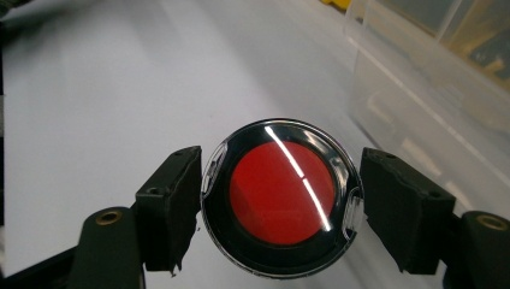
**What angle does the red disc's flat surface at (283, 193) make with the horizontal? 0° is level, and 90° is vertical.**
13 degrees

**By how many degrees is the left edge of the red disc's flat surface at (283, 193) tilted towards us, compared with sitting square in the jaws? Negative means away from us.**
-5

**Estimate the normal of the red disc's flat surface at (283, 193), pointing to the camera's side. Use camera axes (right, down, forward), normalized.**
(-0.08, -0.31, -0.95)

